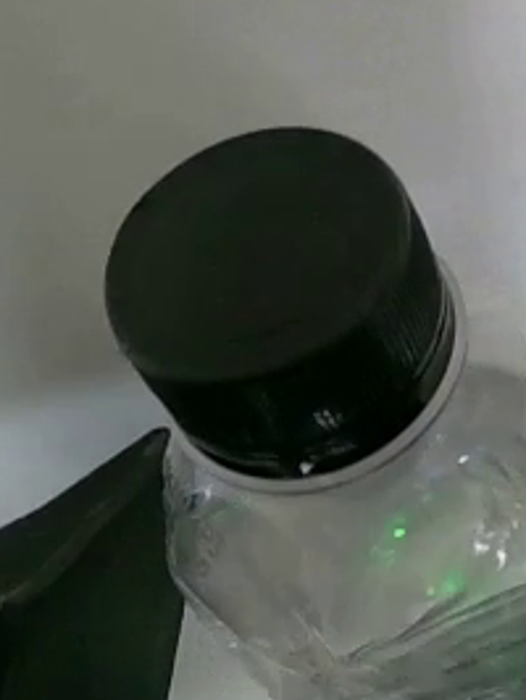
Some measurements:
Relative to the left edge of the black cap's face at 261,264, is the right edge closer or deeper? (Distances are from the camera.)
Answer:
Closer
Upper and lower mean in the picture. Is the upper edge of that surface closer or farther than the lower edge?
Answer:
Farther
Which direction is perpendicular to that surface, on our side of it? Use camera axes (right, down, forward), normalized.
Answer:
[-0.21, -0.55, -0.81]
